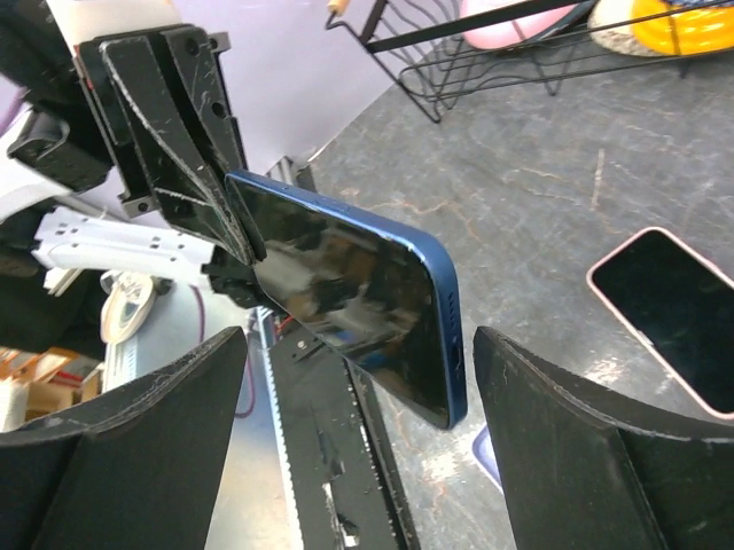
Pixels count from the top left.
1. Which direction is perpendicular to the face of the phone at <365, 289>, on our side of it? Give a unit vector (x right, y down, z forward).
[-0.79, 0.40, -0.46]
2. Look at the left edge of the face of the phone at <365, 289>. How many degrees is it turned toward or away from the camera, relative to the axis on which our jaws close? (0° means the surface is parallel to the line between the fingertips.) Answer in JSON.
{"direction": "away", "degrees": 53}
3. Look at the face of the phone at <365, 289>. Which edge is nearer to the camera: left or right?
The right edge.
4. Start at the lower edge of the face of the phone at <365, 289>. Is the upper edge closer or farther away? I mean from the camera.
Closer.
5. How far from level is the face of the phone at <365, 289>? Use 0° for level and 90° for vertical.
50 degrees.
